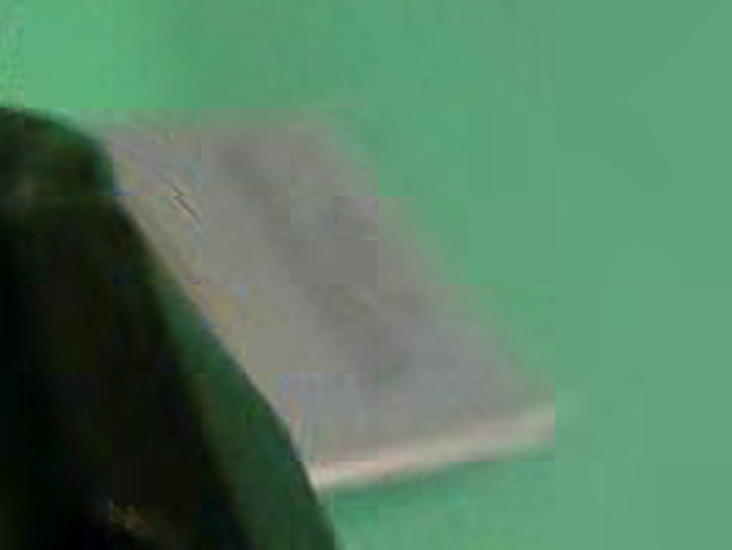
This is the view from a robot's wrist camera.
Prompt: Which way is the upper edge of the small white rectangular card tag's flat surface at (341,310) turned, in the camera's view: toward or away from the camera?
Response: Away.

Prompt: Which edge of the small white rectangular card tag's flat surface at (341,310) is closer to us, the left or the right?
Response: Left.

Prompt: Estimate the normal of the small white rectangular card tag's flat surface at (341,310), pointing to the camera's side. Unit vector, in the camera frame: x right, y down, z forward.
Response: [0.38, -0.56, -0.74]

